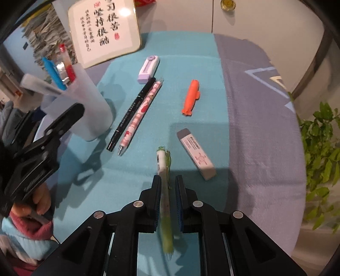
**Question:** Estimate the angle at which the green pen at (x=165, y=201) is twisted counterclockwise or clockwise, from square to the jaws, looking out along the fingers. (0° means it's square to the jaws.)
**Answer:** counterclockwise by 3°

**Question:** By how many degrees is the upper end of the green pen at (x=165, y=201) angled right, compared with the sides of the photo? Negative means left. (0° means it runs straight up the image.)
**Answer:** -2

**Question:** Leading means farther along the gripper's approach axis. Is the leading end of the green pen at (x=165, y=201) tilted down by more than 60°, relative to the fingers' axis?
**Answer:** no

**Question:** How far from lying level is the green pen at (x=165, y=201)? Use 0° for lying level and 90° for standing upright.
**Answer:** 2°

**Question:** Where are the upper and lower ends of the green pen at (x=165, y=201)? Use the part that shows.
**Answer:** (x=163, y=146) and (x=167, y=254)

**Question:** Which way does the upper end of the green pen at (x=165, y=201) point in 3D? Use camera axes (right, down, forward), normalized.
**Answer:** (-0.04, -0.90, 0.44)

